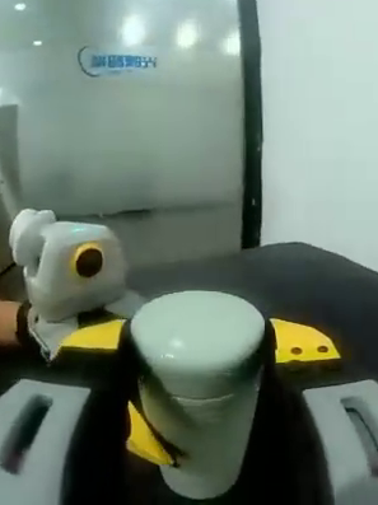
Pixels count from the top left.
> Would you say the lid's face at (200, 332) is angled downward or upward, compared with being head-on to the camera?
Upward
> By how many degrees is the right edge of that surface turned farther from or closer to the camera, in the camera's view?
Closer to the camera by 1 deg
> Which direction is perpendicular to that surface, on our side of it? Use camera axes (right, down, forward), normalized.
(-0.02, -0.90, -0.44)
